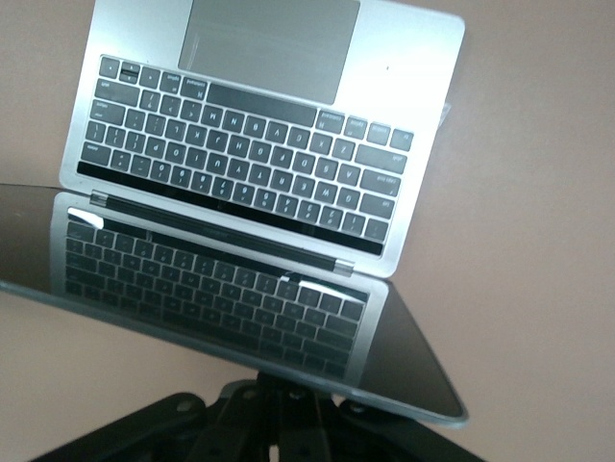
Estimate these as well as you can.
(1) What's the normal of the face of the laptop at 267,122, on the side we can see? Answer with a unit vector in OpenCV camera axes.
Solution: [-0.10, 0.06, -0.99]
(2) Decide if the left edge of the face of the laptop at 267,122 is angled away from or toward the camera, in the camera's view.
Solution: away
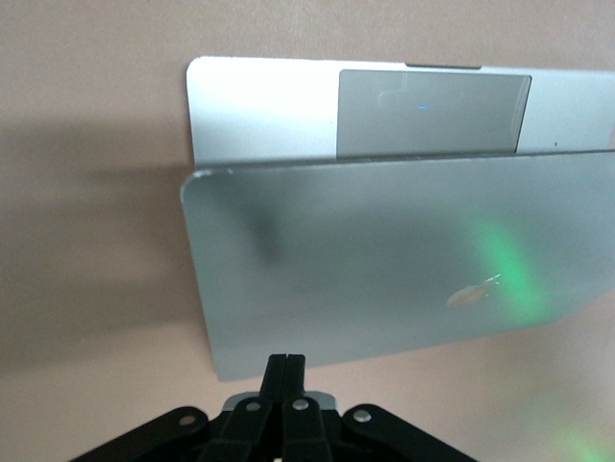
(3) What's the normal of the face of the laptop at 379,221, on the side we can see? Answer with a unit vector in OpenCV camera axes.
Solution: [0.25, 0.35, -0.90]
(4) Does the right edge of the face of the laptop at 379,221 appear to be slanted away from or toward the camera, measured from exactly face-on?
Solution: away
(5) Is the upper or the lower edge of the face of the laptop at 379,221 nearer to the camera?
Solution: upper
